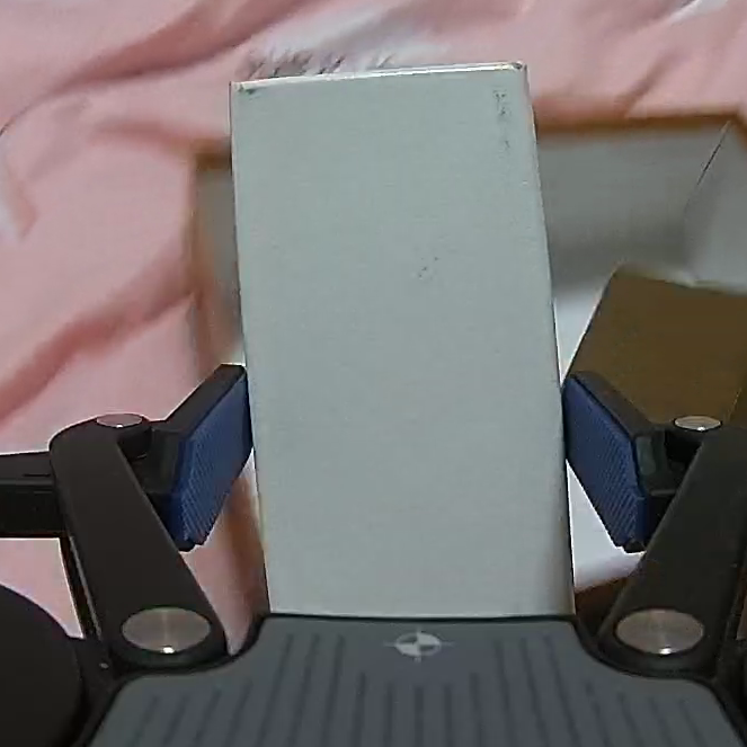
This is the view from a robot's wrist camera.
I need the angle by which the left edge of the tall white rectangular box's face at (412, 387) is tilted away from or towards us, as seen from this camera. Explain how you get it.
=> Normal (right, down, forward): [-0.08, 0.06, -1.00]
Result: Away from us by 2°.
